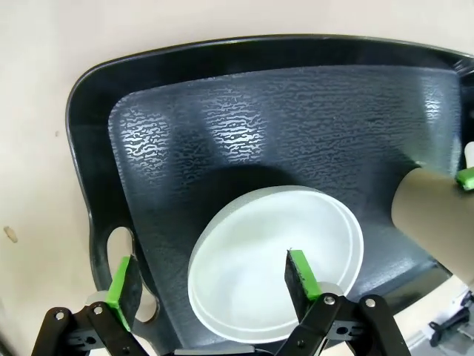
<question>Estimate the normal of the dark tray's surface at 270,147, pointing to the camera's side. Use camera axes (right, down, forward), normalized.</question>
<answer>x=0.22, y=0.27, z=-0.94</answer>
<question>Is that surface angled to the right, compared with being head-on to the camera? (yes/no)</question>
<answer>Yes</answer>
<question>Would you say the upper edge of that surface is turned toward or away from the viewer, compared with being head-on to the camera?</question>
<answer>Toward</answer>
